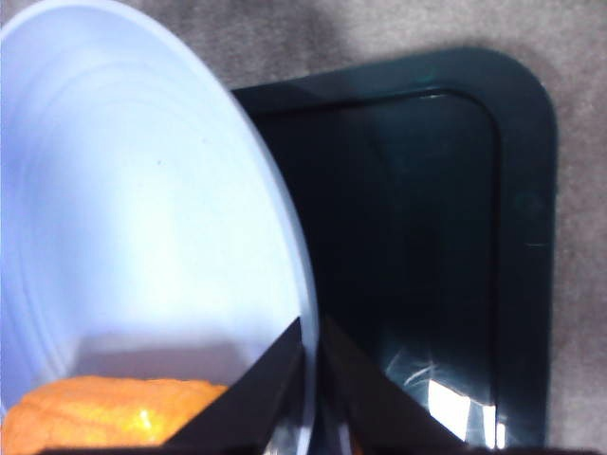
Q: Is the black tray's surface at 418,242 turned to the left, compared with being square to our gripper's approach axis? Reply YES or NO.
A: YES
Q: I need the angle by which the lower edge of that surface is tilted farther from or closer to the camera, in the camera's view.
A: farther by 5°
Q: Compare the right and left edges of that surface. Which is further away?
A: left
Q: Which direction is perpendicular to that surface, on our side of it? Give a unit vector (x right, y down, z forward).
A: x=-0.55, y=0.06, z=-0.84
